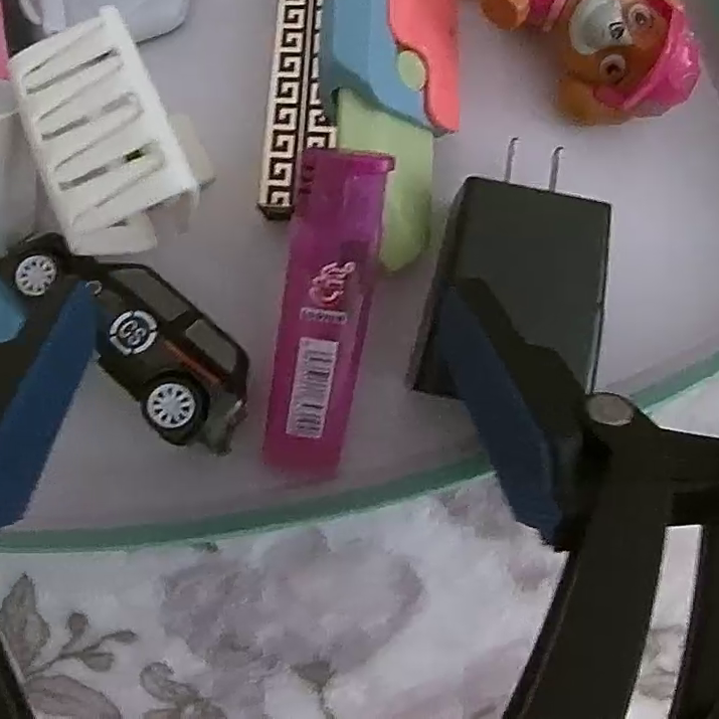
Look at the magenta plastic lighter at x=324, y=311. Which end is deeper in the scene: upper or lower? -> lower
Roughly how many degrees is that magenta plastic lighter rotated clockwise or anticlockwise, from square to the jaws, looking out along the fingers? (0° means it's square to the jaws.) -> clockwise by 8 degrees
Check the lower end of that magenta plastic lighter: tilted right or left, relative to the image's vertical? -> left
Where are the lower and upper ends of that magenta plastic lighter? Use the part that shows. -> x=293, y=472 and x=350, y=149
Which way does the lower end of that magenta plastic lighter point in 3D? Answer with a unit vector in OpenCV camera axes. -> x=-0.17, y=0.90, z=0.41
